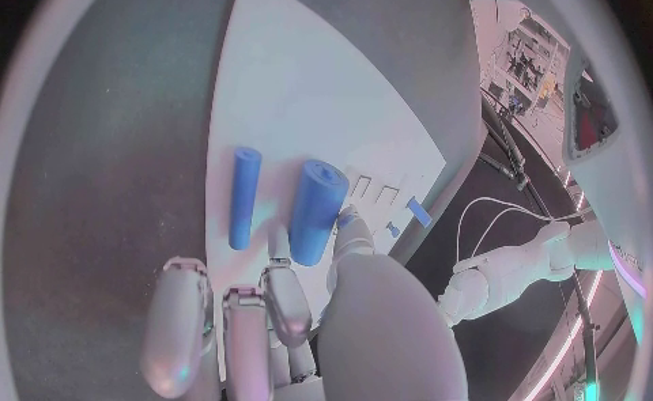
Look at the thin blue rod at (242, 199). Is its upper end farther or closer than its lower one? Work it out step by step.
Ends: upper (249, 148); lower (238, 249)
Axis, lower to upper (right, down, forward): [0.37, -0.85, -0.38]
Result: Closer

